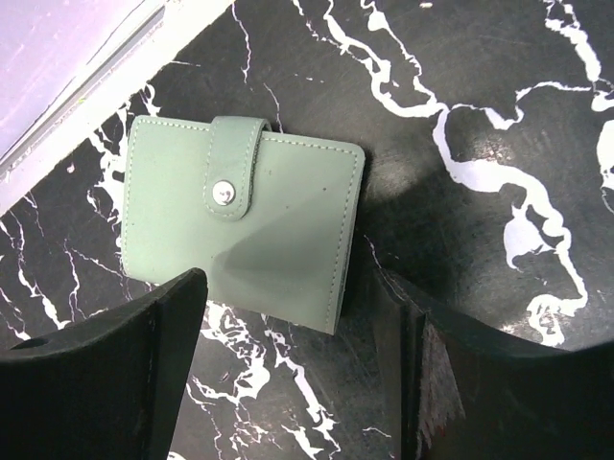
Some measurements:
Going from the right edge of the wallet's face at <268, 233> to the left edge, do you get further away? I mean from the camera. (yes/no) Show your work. Normal (right, down, forward): (-0.27, 0.16, -0.95)
Result: Yes
